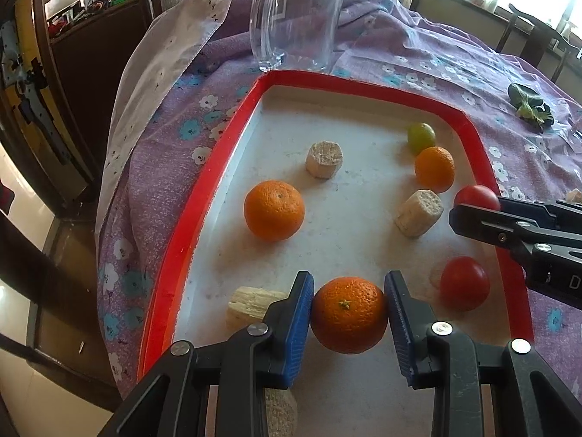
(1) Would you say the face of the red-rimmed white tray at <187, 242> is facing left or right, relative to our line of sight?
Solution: right
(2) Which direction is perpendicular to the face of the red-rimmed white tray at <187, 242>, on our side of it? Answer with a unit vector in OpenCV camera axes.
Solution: x=0.96, y=0.03, z=-0.28
